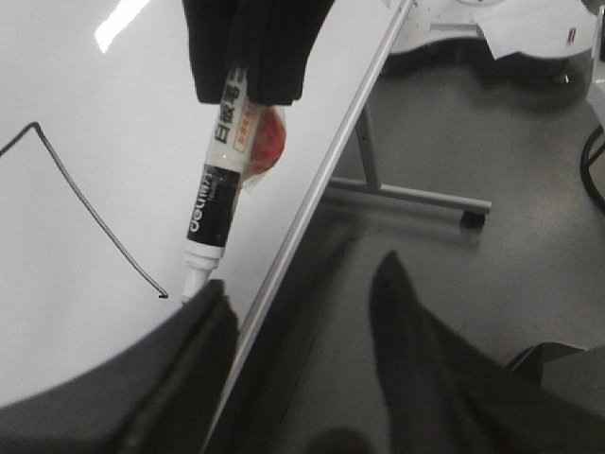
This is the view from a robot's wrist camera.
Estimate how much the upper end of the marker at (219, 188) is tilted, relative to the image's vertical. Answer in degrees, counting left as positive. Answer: -14
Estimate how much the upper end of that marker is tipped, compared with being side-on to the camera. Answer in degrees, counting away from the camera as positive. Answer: -4
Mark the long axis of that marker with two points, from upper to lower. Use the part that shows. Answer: (249, 72) and (189, 304)
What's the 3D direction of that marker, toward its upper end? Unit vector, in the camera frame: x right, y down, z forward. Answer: [0.26, -0.96, -0.10]
